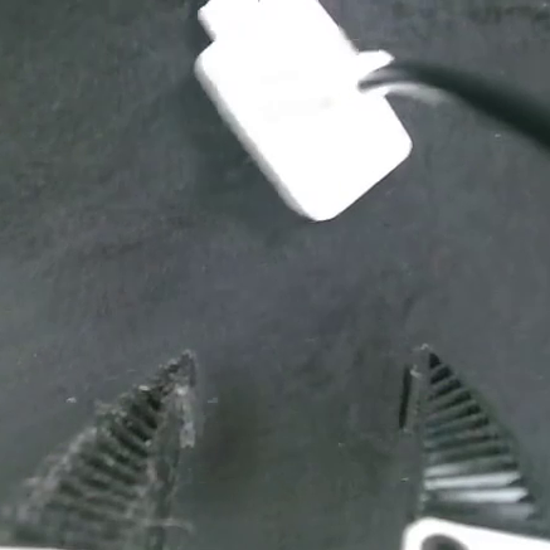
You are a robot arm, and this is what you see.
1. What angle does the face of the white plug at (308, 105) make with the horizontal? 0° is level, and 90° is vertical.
3°
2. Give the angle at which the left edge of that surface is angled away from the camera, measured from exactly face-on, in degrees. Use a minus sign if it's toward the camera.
-22
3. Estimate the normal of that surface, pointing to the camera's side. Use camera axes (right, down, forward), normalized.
(0.33, 0.19, -0.93)
